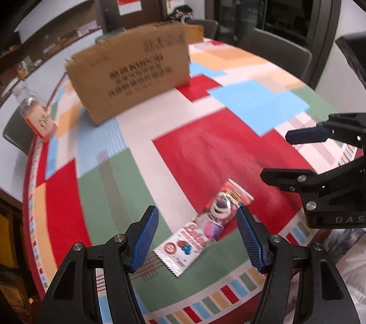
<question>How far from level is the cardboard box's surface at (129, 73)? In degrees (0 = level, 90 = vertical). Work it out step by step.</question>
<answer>Normal (right, down, forward): [0.52, 0.71, -0.47]
Up: [-0.10, -0.54, -0.84]
Result: 88 deg</answer>
